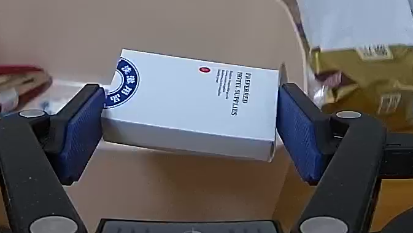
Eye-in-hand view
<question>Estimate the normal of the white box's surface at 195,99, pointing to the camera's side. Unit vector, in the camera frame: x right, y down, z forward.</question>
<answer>x=0.01, y=-0.47, z=-0.88</answer>
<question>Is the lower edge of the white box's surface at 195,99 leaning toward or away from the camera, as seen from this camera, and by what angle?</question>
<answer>30° toward the camera</answer>
